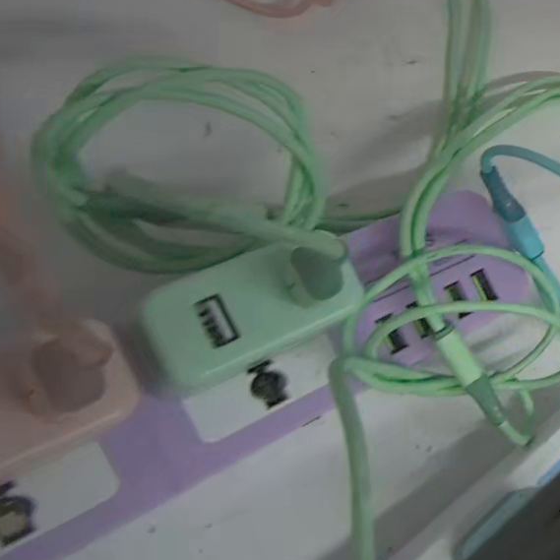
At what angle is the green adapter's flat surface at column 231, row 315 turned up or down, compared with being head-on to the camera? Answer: Up by 5 deg
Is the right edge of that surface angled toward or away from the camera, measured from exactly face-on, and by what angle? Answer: Away from the camera by 6 deg
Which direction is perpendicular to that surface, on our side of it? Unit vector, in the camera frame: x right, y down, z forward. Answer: (0.13, -0.11, -0.99)
